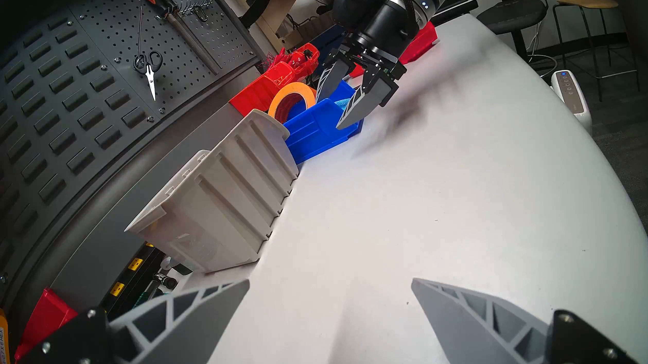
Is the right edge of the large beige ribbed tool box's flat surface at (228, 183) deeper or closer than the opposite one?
Deeper.
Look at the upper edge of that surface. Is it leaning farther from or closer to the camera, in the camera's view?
Farther.
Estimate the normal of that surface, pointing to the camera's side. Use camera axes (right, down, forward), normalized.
[0.86, -0.23, -0.45]
